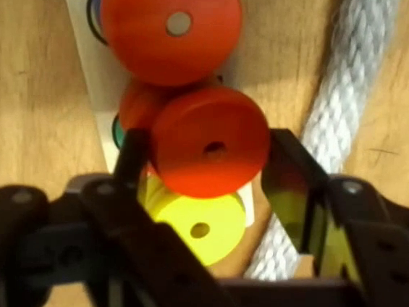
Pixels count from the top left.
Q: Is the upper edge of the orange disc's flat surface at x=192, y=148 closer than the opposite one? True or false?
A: True
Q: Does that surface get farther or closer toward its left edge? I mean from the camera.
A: Closer
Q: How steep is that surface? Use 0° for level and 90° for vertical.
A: 5°
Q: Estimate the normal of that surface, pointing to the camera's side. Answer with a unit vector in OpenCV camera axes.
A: (0.28, 0.50, -0.82)
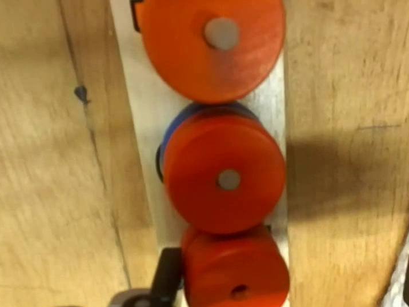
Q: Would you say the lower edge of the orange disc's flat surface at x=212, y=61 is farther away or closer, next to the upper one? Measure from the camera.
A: Farther away
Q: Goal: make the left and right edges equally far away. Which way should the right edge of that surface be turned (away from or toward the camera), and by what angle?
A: Turn it 5° toward the camera
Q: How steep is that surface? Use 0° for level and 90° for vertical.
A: 5°
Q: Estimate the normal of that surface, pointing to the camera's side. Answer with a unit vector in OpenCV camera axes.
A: (0.07, 0.38, -0.92)
